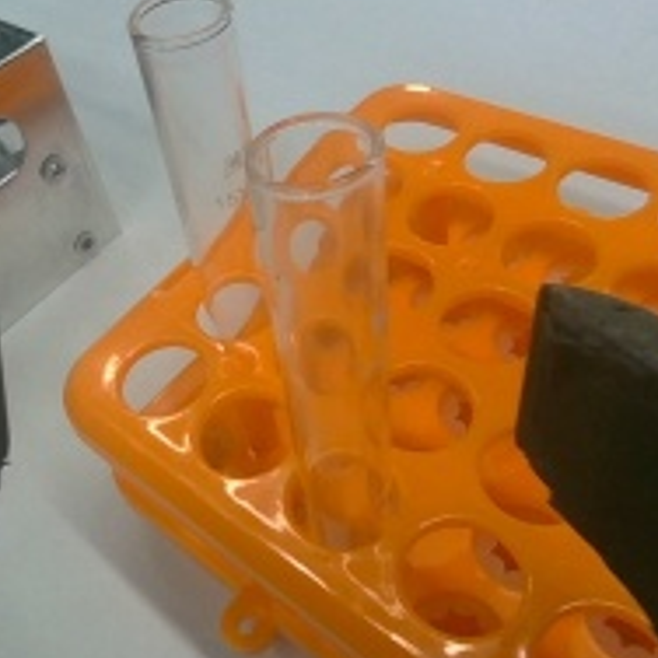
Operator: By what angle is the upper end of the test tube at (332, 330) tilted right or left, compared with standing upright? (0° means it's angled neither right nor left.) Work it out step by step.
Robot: Ends: upper (309, 113); lower (353, 547)
Axis, lower to upper (right, down, forward): [-0.08, -0.73, -0.68]
Up: [-0.09, -0.63, -0.77]
Result: 2° right
